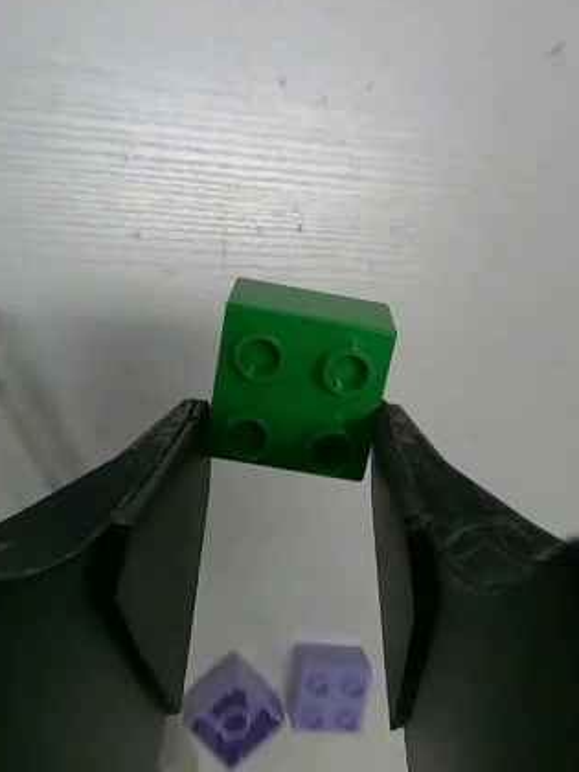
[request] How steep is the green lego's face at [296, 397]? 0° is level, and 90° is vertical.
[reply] 12°
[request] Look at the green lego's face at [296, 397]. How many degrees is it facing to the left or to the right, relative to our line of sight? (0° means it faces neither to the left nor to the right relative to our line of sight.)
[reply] 1° to the right
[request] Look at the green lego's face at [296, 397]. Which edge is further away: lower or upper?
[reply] the lower edge
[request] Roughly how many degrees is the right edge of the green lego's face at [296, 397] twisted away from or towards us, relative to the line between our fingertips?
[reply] 3° away from us
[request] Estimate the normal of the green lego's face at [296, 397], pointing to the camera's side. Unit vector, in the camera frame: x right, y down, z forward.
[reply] x=0.01, y=0.33, z=-0.94
